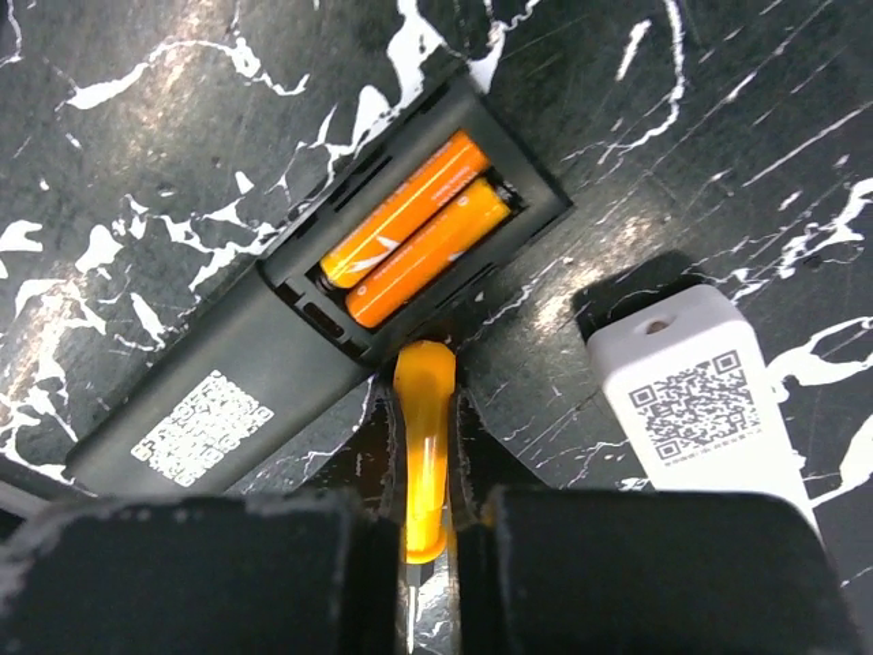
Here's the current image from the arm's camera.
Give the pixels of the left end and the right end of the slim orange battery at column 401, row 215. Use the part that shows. column 329, row 282 and column 477, row 146
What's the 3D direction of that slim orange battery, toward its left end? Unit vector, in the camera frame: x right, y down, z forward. x=-0.74, y=0.59, z=0.33
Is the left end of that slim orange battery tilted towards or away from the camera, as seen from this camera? Away.
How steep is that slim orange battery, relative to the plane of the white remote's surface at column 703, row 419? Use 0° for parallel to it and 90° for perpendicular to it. 2 degrees.
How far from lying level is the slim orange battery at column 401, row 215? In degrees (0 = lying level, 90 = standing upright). 2 degrees.
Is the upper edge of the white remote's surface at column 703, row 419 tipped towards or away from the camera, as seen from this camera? Towards.
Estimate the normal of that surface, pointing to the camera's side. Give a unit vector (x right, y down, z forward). x=-0.01, y=0.52, z=-0.86
